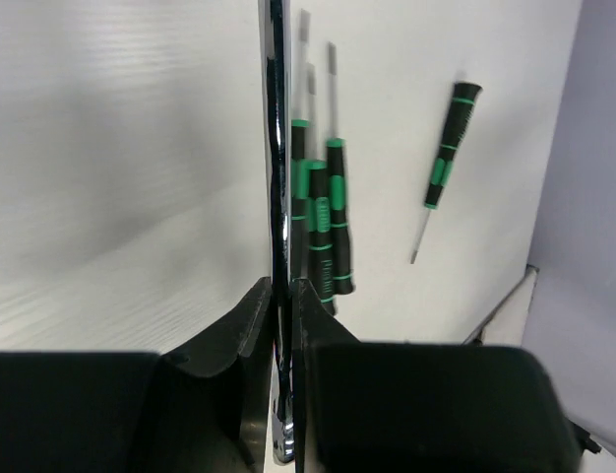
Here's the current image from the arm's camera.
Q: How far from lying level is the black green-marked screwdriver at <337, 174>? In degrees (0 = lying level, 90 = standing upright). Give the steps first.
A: Ends: upper <329, 42>; lower <343, 294>
Axis, lower to upper (right, down, forward): [-0.08, -0.95, -0.31]
Up: [0.69, 0.29, -0.67]
Result: 7 degrees
